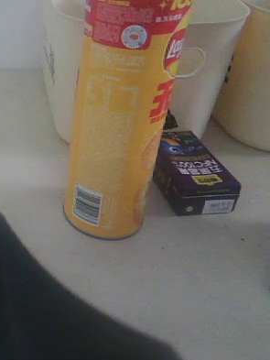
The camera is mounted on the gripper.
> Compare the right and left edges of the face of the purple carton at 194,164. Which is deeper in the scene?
The right edge.
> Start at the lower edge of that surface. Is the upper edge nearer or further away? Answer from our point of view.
Further away.
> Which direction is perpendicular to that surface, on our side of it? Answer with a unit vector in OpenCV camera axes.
[0.16, -0.78, -0.60]
